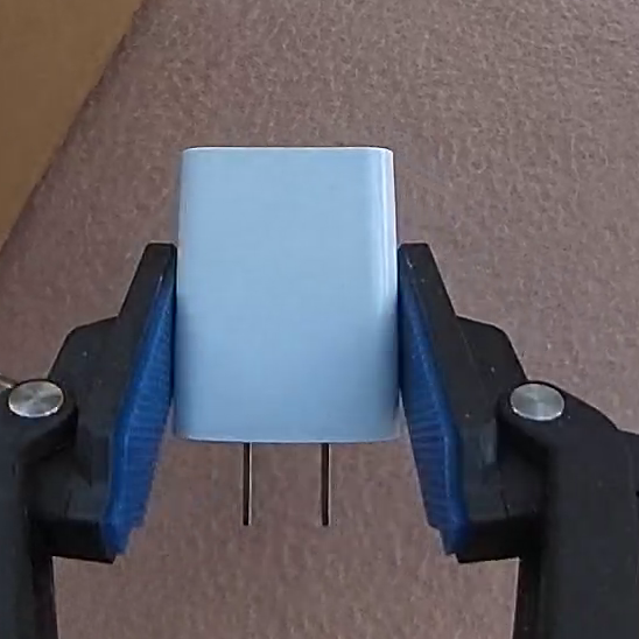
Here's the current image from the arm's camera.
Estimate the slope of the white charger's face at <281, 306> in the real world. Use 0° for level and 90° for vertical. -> 1°
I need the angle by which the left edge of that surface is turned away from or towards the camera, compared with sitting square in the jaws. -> Away from the camera by 3°
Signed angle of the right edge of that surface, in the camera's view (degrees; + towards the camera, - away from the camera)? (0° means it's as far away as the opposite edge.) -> 3
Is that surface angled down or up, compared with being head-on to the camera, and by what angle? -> Up by 7°
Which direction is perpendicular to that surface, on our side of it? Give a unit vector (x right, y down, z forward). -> (0.00, -0.10, -1.00)
